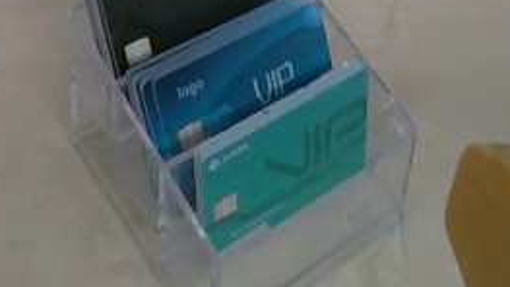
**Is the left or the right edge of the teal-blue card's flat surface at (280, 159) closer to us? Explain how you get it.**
Normal (right, down, forward): x=0.68, y=0.44, z=-0.59
Result: Left

